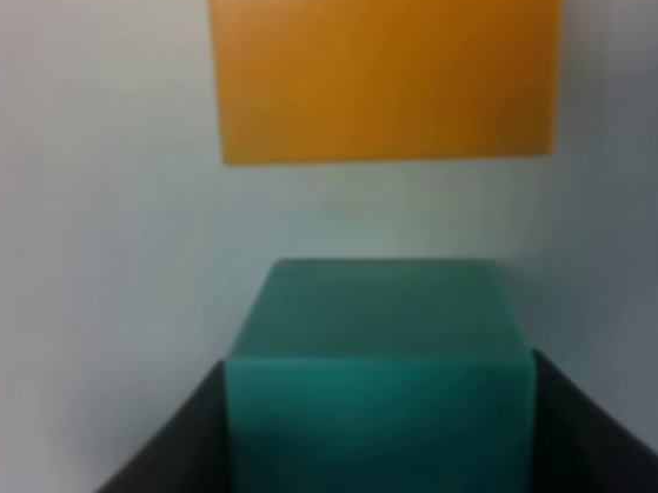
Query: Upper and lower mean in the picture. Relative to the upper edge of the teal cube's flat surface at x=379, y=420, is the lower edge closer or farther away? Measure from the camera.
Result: farther away
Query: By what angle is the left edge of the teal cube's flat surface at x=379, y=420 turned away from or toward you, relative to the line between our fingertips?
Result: away from me by 1 degree
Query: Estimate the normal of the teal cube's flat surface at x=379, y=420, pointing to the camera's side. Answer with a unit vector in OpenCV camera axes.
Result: x=-0.03, y=0.27, z=-0.96
